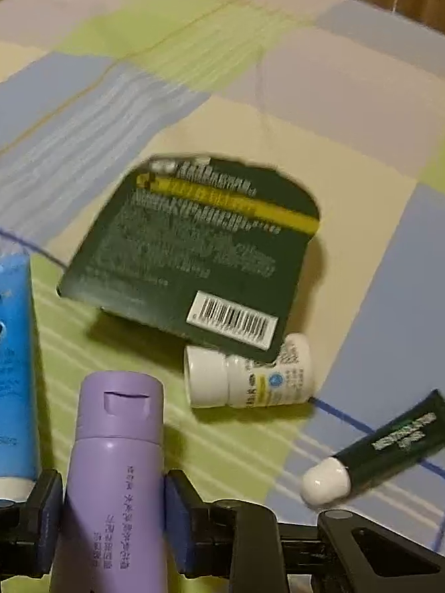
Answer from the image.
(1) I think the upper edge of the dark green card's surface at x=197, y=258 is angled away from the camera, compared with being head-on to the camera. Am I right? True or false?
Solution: true
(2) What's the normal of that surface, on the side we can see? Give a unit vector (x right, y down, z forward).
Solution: x=0.12, y=-0.57, z=-0.81
